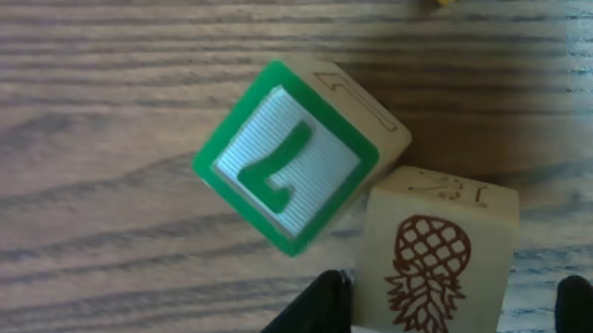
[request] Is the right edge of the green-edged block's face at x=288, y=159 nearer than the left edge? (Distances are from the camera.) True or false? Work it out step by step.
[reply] Normal (right, down, forward): [-0.42, 0.18, -0.89]
Result: True
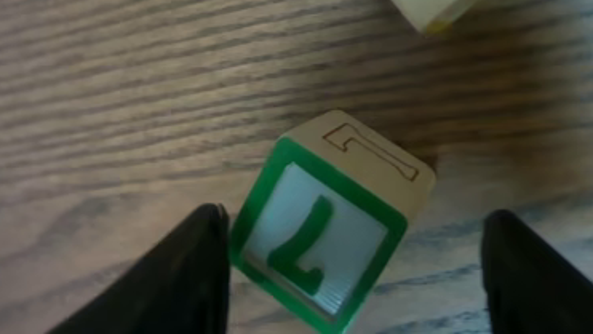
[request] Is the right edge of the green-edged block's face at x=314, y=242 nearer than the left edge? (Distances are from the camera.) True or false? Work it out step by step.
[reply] Normal (right, down, forward): [-0.39, 0.26, -0.88]
Result: True
